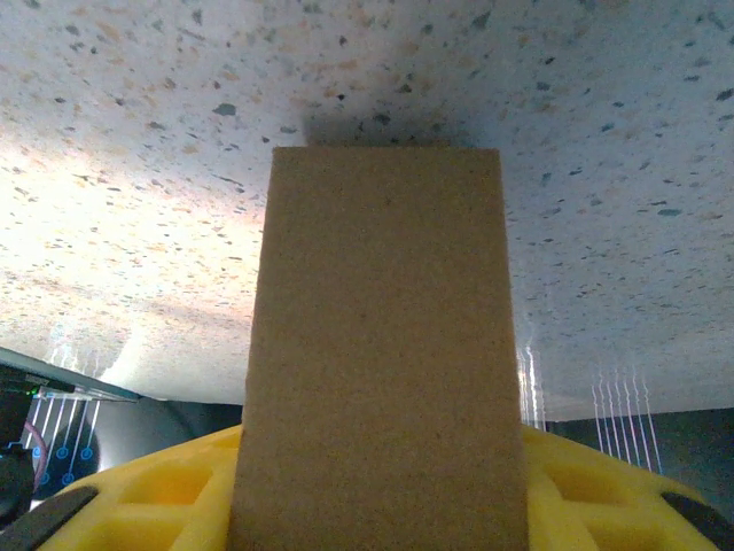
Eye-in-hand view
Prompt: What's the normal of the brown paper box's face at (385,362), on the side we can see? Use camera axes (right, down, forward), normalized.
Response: (0.00, -0.24, -0.97)

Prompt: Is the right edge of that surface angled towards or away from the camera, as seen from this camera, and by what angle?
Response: 3° away

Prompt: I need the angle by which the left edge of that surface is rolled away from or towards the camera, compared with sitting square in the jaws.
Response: 1° towards

